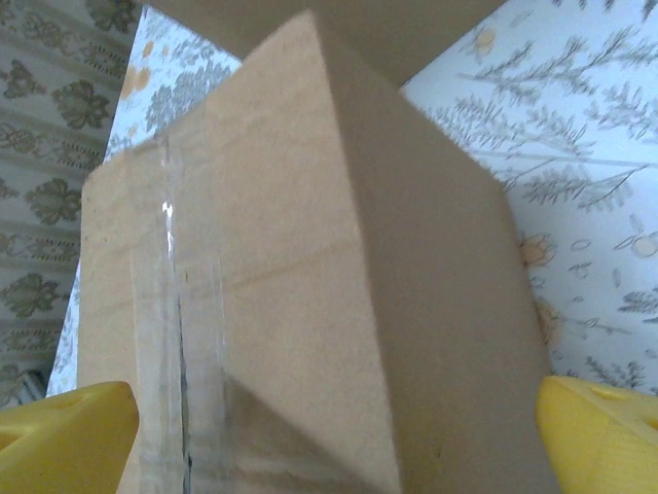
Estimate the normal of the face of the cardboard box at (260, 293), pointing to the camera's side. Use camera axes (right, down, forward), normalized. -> (-0.58, -0.12, -0.80)
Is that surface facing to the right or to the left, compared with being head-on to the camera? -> to the left
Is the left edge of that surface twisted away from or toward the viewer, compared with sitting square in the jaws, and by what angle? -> 35 degrees away from the viewer
